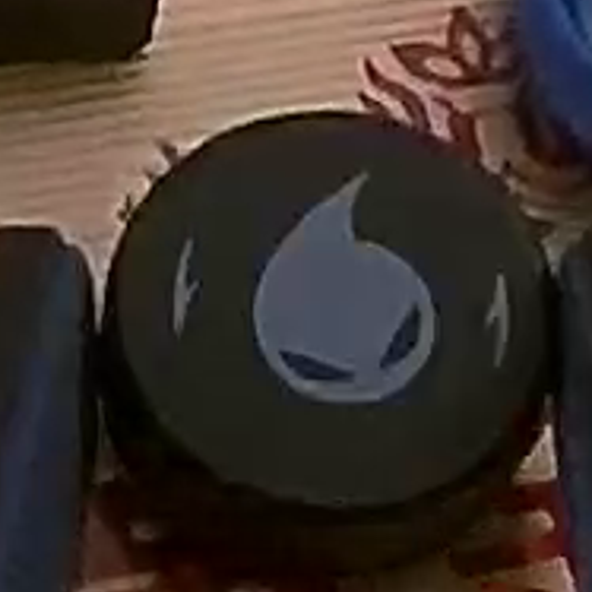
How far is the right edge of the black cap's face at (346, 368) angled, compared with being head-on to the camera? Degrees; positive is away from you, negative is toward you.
2

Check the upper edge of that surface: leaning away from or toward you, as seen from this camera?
Away from me.

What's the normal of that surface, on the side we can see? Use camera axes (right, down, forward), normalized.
[0.01, -0.33, -0.94]

